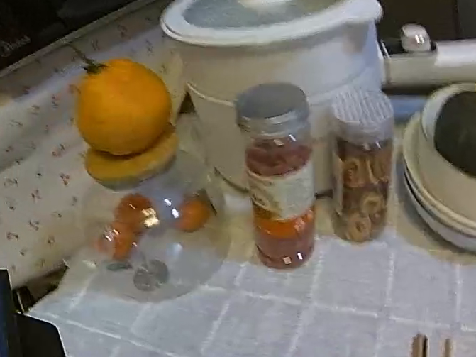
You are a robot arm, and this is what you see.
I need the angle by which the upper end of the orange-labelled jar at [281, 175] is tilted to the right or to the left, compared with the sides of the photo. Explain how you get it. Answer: Ends: upper [273, 82]; lower [281, 268]
Result: to the left by 2 degrees
